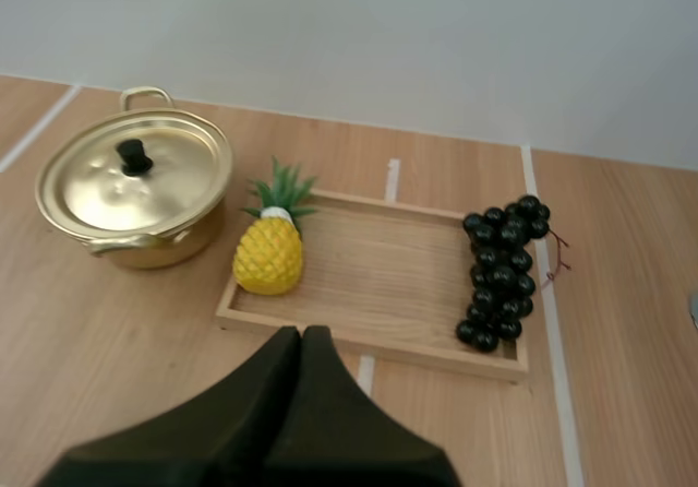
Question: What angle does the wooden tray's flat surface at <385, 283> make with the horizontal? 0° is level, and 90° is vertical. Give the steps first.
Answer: Normal (right, down, forward): [0.05, -0.64, -0.77]
Up: [0.04, -0.65, -0.76]
Result: 1°

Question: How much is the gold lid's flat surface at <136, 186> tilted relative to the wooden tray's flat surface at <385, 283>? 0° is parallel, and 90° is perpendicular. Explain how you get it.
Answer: Normal (right, down, forward): [0.13, -0.48, -0.87]
Other normal: [0.05, -0.64, -0.77]
Result: 12°

